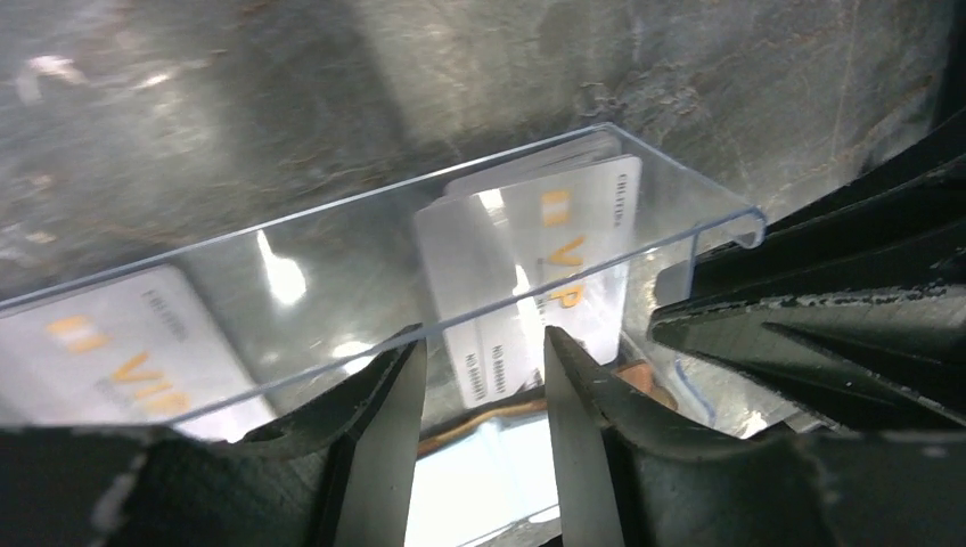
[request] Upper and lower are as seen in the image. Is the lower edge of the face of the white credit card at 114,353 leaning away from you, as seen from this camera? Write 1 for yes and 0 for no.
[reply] 1
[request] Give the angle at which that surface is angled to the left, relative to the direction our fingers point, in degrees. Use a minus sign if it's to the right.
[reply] -20
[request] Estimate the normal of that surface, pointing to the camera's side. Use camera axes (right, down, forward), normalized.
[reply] (0.32, 0.56, -0.77)
